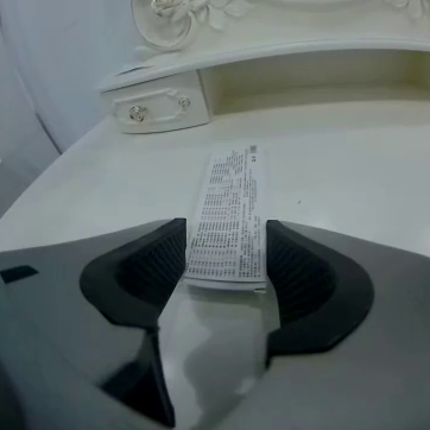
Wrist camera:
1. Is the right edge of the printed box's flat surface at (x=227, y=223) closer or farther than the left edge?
Closer.
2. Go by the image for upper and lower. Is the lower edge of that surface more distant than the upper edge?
No.
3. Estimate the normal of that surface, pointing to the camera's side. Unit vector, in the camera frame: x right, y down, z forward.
x=-0.26, y=-0.52, z=-0.82
